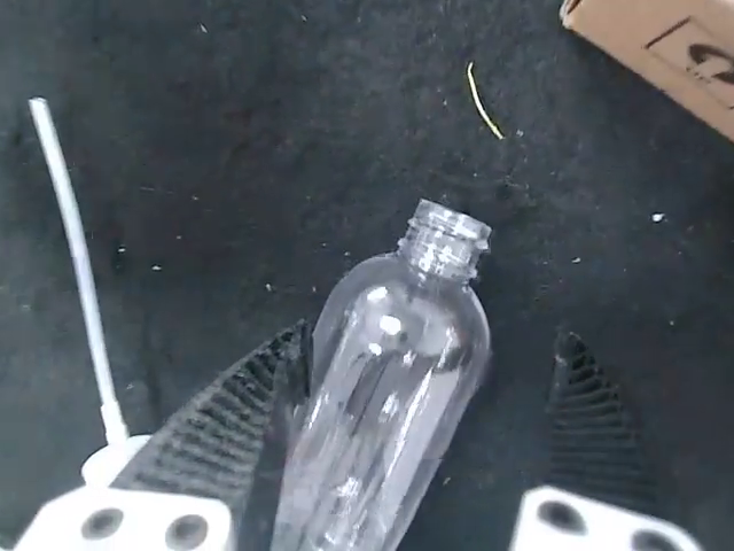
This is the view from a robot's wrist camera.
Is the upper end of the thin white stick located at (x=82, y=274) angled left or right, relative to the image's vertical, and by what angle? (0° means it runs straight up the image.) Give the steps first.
Ends: upper (x=45, y=97); lower (x=118, y=442)
Result: Left by 12 degrees.
